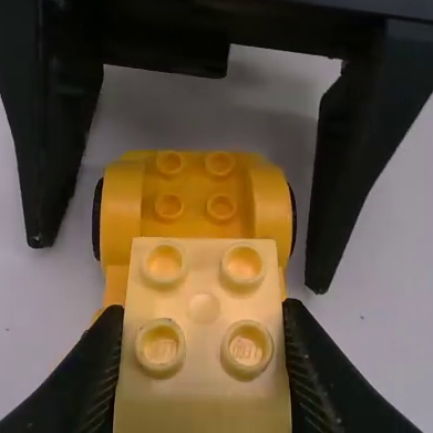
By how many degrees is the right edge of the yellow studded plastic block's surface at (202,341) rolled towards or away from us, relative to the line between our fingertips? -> Away by 2°
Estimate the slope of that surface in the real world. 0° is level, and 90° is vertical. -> 4°
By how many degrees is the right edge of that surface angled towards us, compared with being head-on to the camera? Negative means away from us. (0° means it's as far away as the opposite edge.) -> -2
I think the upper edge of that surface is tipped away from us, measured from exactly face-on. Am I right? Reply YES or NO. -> YES
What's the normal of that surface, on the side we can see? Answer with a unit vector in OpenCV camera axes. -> x=0.06, y=-0.49, z=-0.87
